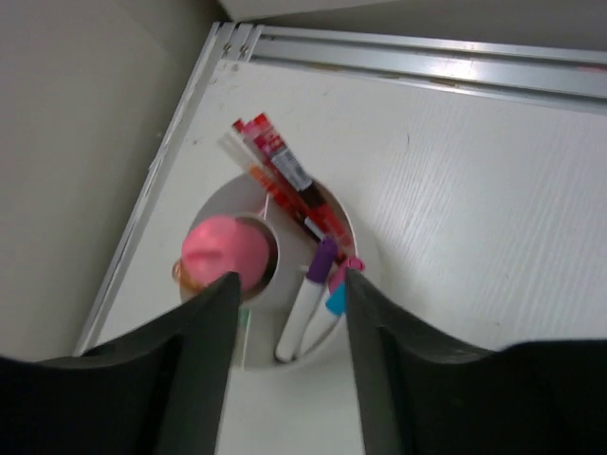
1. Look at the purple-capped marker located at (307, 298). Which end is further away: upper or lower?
lower
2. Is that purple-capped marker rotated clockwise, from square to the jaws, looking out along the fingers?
yes
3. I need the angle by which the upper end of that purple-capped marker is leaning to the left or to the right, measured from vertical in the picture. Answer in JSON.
{"direction": "right", "degrees": 23}
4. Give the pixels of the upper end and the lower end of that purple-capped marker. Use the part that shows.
(331, 238) and (281, 361)
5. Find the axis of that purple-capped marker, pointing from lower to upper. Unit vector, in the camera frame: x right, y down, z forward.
(0.30, -0.83, -0.47)
